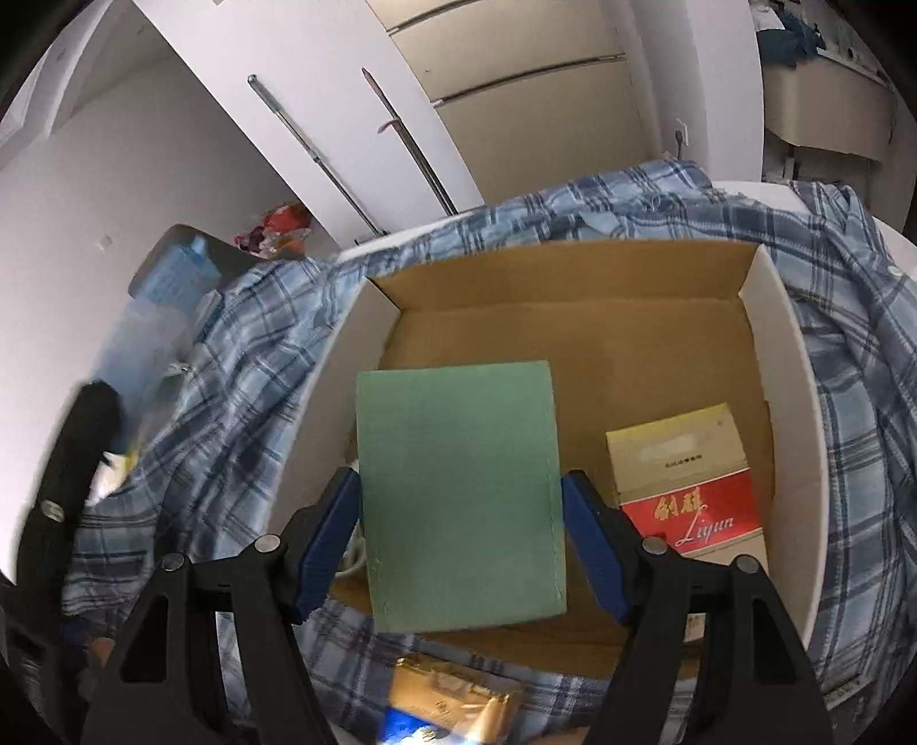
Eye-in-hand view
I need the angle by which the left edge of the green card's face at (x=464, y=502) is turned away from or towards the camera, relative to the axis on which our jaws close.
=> Towards the camera by 2 degrees.
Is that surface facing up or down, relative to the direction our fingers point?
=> Up.
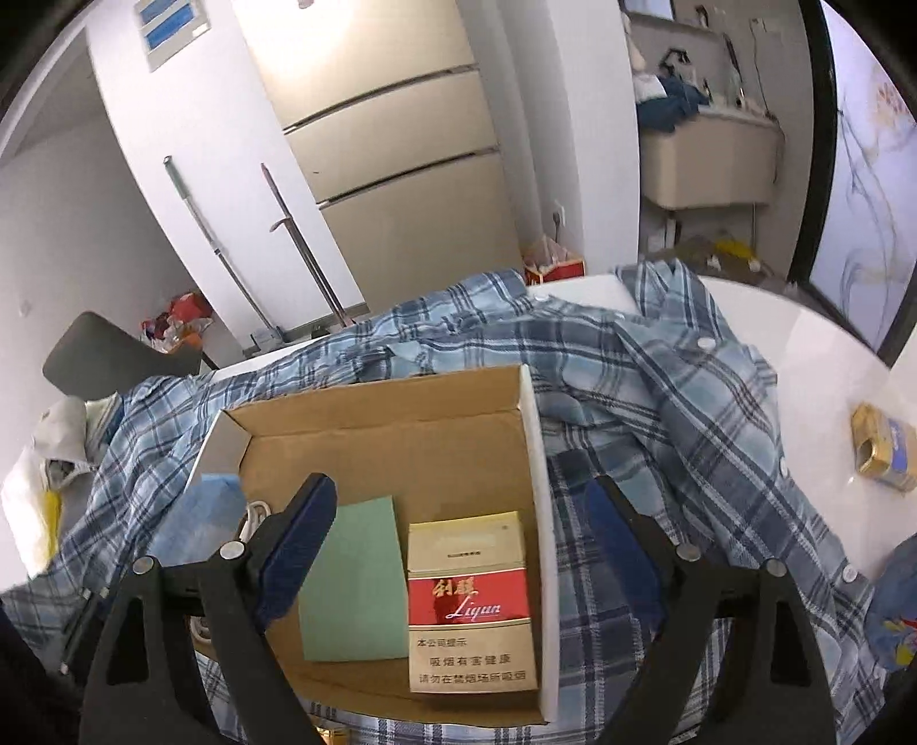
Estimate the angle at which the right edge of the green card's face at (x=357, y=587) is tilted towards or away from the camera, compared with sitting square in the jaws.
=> Towards the camera by 12 degrees.
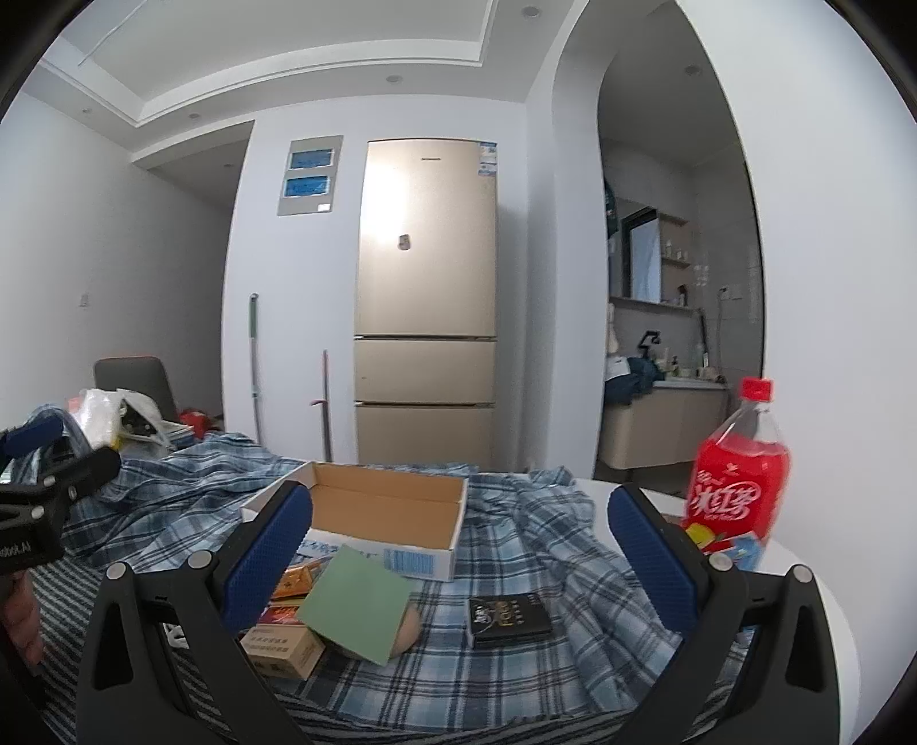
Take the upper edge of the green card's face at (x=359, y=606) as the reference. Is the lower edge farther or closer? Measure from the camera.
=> Closer.
